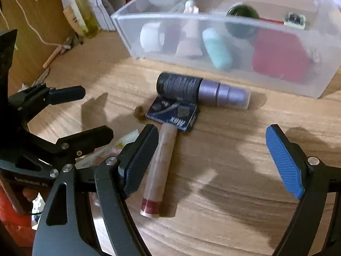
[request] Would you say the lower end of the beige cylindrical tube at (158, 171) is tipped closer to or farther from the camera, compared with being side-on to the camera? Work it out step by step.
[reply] Ends: lower (148, 217); upper (171, 124)
Axis, upper to lower (right, down, forward): [-0.26, 0.87, -0.41]
Result: closer
